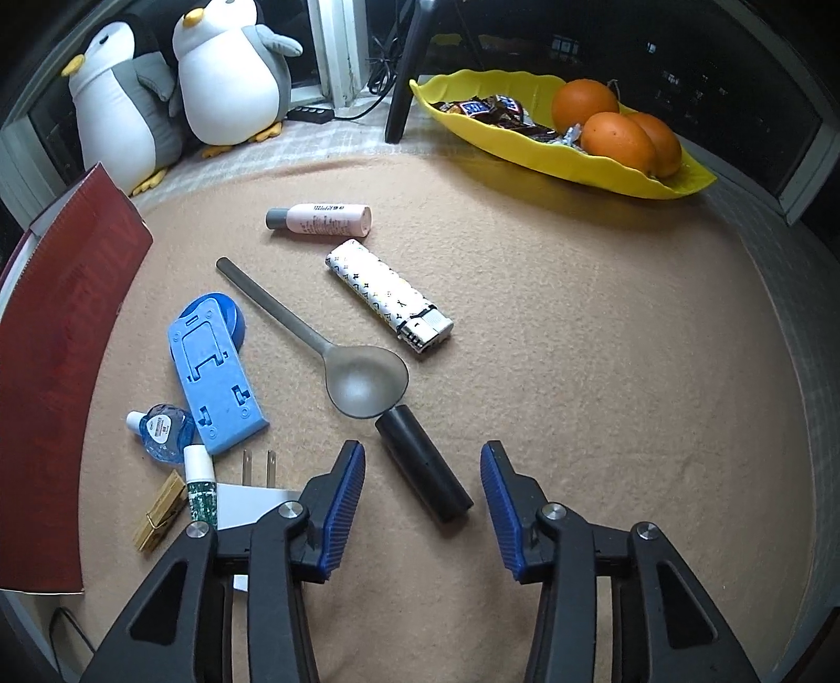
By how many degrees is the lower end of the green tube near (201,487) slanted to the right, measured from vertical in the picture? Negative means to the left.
9
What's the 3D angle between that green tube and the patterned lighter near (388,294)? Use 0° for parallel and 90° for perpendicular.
25°
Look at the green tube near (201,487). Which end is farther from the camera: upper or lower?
upper
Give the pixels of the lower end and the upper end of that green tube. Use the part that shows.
(209,529) and (196,444)
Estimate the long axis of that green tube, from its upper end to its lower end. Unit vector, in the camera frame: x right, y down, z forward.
(0.30, 0.84, -0.44)
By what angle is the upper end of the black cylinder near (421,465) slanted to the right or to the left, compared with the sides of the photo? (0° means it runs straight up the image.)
left by 33°
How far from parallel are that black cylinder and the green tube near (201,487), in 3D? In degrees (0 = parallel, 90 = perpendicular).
15°
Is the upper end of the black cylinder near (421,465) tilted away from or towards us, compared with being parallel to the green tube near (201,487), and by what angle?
towards by 3°
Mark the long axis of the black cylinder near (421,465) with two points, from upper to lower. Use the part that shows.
(387,410) and (457,519)
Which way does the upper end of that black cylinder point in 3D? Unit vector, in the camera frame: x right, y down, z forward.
(-0.53, -0.77, 0.36)
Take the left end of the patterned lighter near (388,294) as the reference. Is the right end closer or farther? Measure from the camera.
closer
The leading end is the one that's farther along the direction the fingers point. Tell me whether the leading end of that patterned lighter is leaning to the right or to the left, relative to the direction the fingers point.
left
